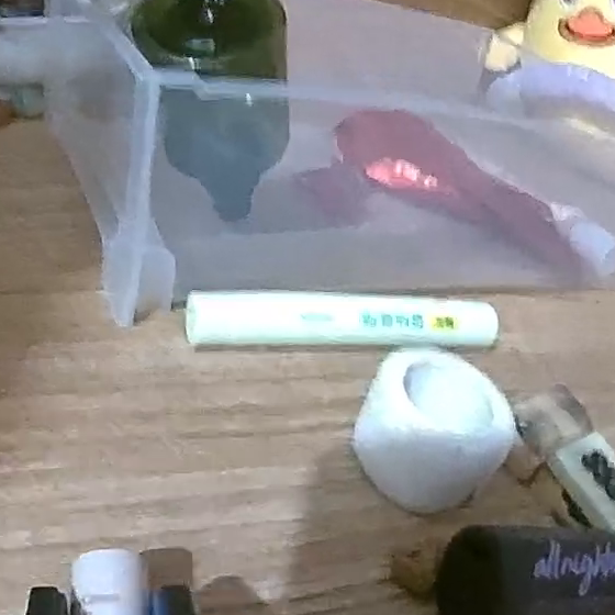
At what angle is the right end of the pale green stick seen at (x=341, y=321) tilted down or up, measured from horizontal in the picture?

down by 2 degrees

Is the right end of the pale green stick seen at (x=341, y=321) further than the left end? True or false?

true

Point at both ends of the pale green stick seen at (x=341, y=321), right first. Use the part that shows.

(x=499, y=328) and (x=182, y=319)

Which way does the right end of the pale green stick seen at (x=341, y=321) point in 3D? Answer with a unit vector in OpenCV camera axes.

[0.92, 0.01, 0.38]

